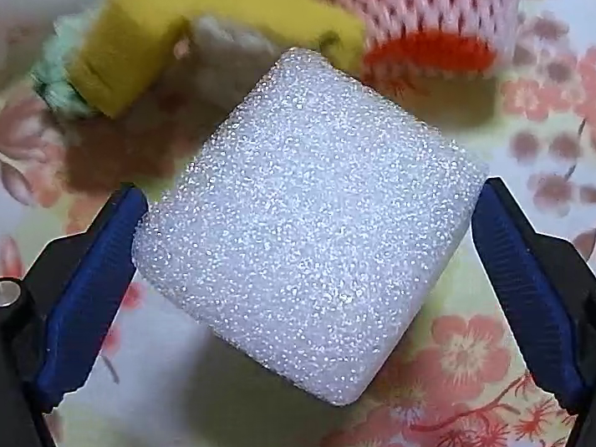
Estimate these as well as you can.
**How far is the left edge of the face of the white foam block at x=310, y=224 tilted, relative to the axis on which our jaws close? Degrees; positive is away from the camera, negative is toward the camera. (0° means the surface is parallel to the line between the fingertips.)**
2

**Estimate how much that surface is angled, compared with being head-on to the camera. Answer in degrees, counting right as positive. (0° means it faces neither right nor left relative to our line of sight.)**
-2

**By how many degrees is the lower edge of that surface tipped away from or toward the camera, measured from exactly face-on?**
Toward the camera by 18°.

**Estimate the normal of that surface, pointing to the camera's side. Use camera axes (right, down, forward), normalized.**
x=-0.05, y=-0.32, z=-0.95

